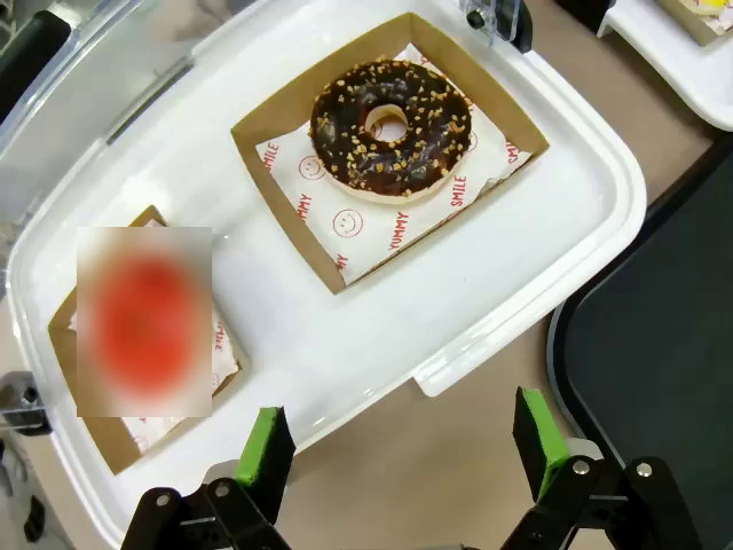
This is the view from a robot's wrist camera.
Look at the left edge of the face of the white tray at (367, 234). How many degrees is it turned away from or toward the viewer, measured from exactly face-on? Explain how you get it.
Normal (right, down, forward): (-0.20, -0.14, -0.97)
Result: 12 degrees away

